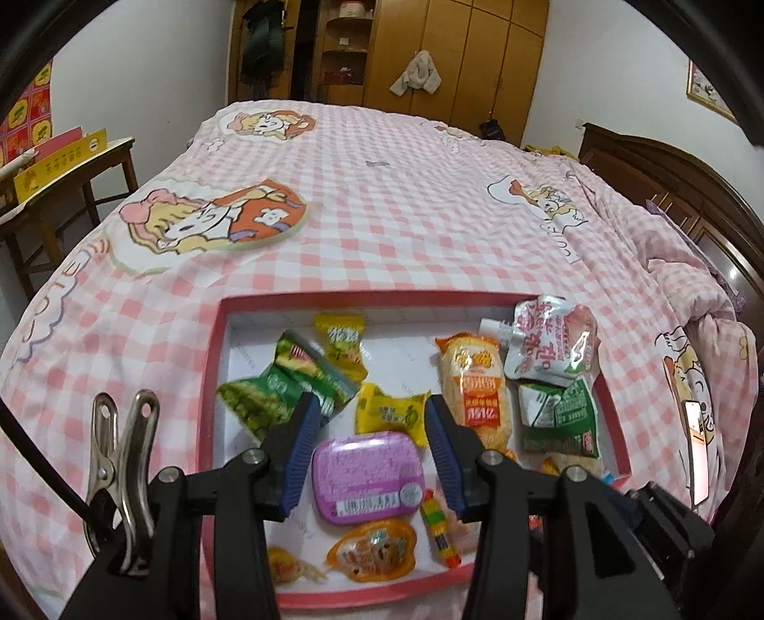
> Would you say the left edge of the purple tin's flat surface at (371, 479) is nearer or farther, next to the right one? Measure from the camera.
nearer
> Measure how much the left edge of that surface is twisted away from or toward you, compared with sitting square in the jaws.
9 degrees toward me
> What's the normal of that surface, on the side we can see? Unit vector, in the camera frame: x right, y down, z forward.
(0.20, -0.60, -0.78)
